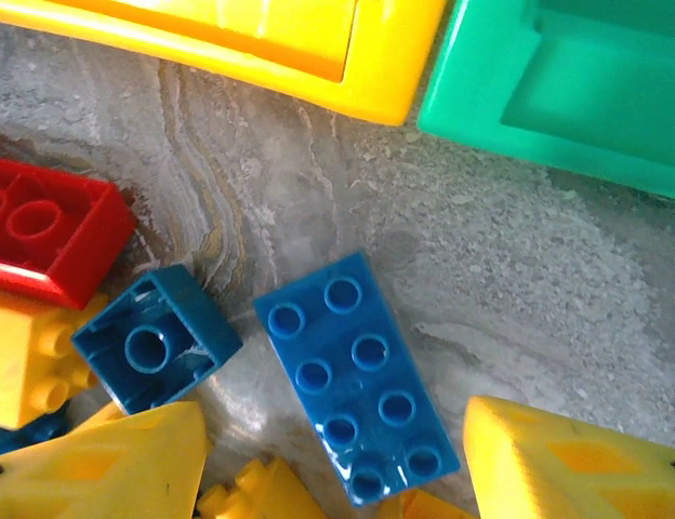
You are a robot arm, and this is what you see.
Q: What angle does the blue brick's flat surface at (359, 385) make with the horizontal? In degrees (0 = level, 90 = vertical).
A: 3°
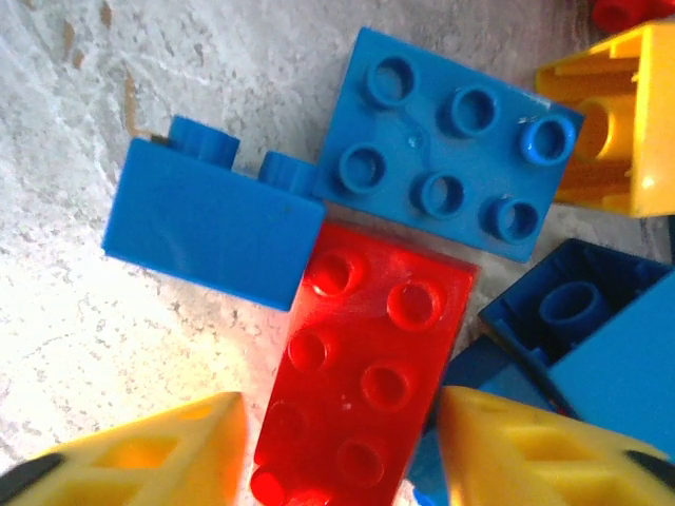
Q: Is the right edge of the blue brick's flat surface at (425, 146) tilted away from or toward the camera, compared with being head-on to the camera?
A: away from the camera
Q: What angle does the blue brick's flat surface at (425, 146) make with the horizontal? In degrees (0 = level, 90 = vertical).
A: 1°
